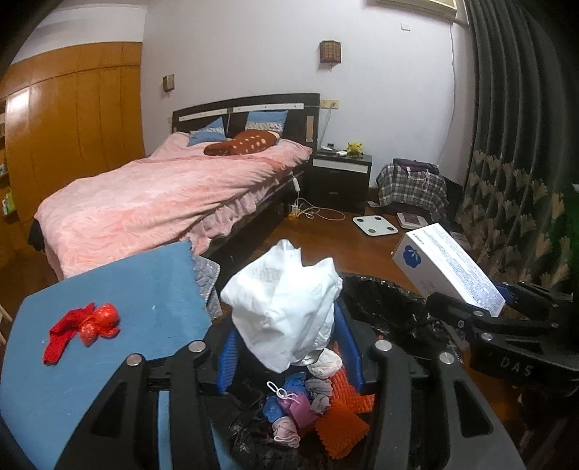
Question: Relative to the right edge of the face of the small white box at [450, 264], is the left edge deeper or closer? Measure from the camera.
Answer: closer

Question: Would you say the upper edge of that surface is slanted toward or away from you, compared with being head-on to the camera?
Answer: away from me

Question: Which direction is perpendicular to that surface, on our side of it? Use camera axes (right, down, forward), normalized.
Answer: (0.10, -0.73, -0.68)

